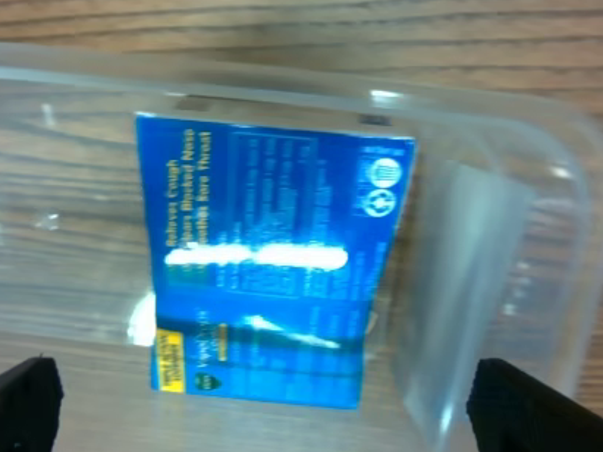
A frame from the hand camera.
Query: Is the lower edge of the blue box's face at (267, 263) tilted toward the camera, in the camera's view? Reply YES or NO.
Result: NO
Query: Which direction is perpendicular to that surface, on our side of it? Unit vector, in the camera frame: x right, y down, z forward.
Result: x=0.01, y=0.41, z=-0.91
